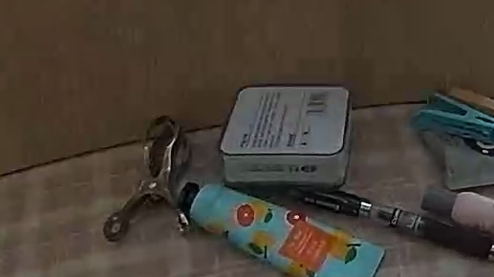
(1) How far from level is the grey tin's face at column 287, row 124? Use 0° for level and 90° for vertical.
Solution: 8°
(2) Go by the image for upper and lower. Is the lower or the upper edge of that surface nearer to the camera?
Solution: Lower
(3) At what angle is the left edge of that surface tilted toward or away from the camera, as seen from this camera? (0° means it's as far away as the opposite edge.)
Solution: Away by 6°
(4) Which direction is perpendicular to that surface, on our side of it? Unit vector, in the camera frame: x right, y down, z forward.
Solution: x=-0.11, y=-0.79, z=-0.61
